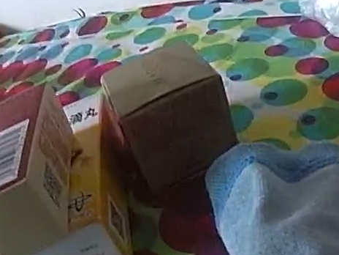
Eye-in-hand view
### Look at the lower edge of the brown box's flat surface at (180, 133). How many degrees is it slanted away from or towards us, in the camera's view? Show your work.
Normal (right, down, forward): x=0.21, y=0.55, z=-0.81
Result: 35 deg away from us

